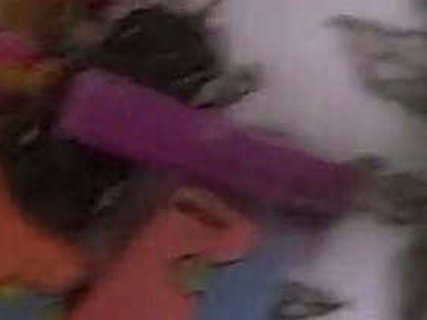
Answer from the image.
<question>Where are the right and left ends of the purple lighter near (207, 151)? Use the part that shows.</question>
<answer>(349, 203) and (66, 96)</answer>
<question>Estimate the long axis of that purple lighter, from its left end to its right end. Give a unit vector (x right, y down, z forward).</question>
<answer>x=0.94, y=0.35, z=-0.01</answer>
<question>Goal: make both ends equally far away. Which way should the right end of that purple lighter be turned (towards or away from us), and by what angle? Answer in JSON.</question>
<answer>{"turn": "away", "degrees": 1}</answer>
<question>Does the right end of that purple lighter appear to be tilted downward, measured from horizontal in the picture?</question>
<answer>Yes.</answer>
